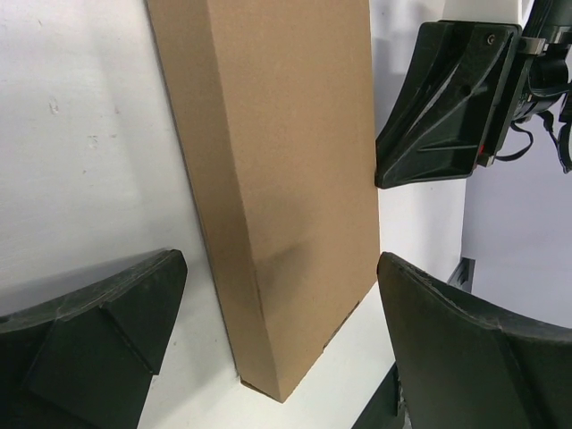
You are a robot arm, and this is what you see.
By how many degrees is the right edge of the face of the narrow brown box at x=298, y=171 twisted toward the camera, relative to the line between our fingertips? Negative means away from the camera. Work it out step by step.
Normal (right, down, forward): [0.80, 0.11, -0.59]
Line between the fingertips: [1.00, 0.01, -0.02]
Result: -55
